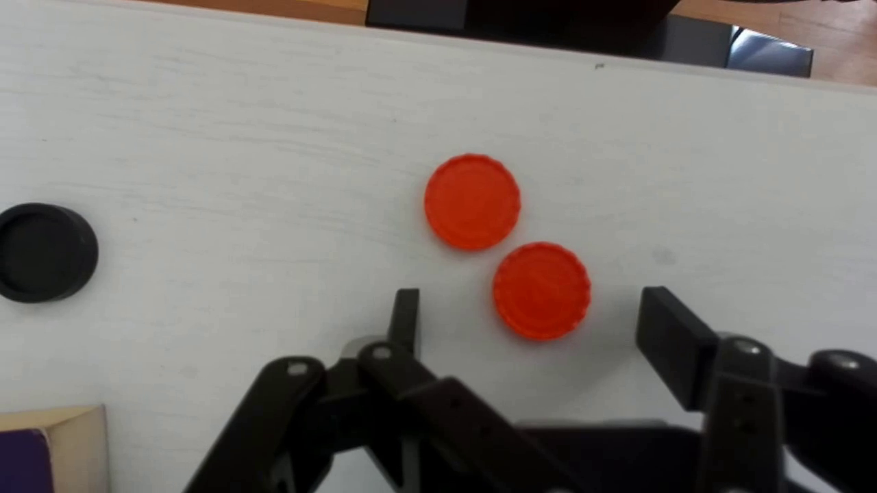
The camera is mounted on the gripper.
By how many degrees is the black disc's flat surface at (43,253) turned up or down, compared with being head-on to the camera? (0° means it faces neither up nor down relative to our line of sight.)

Up by 3 degrees

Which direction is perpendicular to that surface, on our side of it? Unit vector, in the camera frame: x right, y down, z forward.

x=0.04, y=-0.05, z=-1.00

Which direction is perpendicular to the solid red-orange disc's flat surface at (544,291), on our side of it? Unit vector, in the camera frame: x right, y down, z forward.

x=0.03, y=-0.10, z=-0.99

